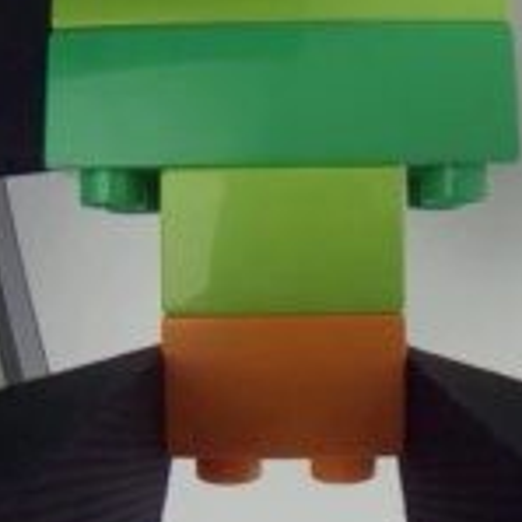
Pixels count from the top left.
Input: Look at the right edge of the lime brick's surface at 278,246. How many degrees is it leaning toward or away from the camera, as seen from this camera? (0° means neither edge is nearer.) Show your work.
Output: Normal (right, down, forward): [-0.06, 0.03, -1.00]
Result: 2° toward
